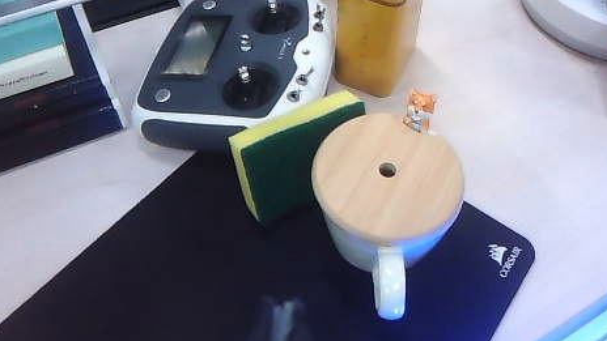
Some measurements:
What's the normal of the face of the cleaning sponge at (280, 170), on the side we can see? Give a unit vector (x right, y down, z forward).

x=0.42, y=0.51, z=-0.75

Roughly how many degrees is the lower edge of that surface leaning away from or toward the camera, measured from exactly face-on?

34 degrees away from the camera

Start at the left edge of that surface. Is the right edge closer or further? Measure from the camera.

further

